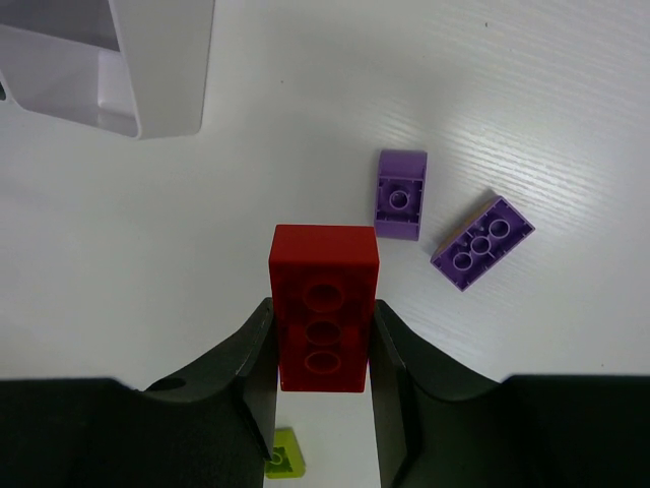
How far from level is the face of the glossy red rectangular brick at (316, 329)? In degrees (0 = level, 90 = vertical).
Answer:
21 degrees
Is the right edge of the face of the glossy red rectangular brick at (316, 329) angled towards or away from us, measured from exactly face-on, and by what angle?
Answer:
0 degrees
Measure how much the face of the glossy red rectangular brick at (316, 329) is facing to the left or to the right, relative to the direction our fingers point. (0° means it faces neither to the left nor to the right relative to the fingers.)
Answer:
1 degree right
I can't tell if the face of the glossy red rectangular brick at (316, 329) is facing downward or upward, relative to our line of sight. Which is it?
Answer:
down
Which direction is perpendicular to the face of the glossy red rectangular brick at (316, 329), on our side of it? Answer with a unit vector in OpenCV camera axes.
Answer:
[0.01, 0.55, -0.84]
